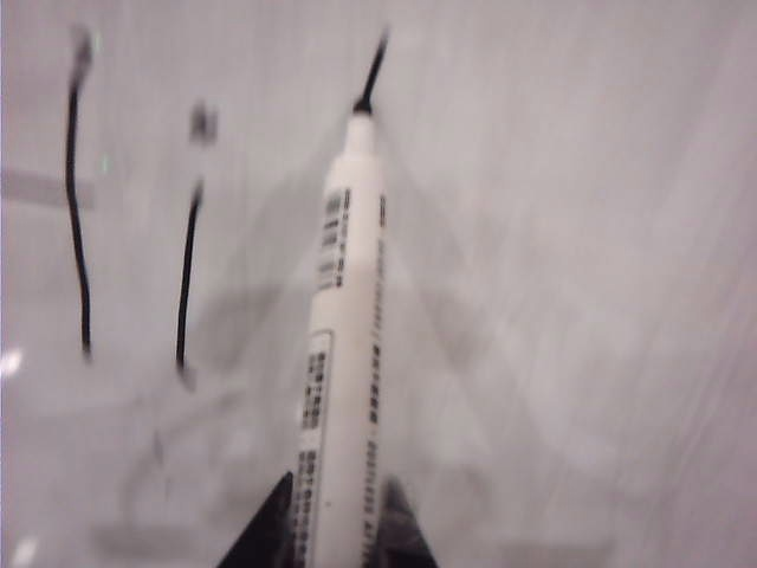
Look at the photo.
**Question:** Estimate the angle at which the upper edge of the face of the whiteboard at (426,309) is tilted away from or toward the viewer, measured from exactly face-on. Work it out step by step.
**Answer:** Normal (right, down, forward): [-0.03, 0.36, -0.93]
Result: Toward by 24 degrees.

